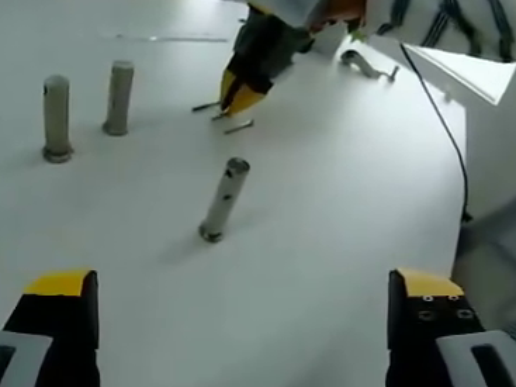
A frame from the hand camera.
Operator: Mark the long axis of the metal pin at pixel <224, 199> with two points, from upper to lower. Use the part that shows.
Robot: <241, 158> and <207, 240>
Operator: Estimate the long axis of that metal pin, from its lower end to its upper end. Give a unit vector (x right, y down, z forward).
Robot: (0.34, -0.70, -0.62)
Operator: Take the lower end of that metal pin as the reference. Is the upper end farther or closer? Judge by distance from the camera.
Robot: closer
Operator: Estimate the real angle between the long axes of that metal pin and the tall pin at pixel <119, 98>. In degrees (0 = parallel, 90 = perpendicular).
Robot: 2 degrees
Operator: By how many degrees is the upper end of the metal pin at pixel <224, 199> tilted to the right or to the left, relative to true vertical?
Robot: 0 degrees
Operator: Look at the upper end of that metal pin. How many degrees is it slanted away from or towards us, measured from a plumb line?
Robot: 1 degree away
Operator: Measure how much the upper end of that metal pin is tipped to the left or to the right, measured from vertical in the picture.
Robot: 22 degrees right
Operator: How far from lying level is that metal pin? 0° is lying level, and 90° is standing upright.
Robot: 89 degrees
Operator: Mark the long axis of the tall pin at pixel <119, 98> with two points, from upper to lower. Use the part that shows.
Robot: <124, 60> and <116, 136>
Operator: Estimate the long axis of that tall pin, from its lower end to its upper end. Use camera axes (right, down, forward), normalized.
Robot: (0.32, -0.72, -0.62)
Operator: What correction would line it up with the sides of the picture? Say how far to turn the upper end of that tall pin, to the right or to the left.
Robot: turn it 6 degrees left
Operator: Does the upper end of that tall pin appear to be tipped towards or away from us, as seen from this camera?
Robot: towards
